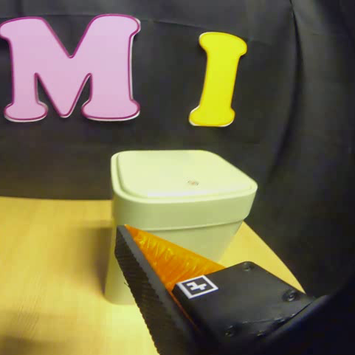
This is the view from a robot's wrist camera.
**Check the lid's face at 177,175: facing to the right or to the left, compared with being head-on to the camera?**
to the right

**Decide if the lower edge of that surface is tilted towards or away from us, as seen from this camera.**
towards us

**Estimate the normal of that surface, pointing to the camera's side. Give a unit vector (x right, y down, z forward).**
(0.12, -0.91, -0.40)

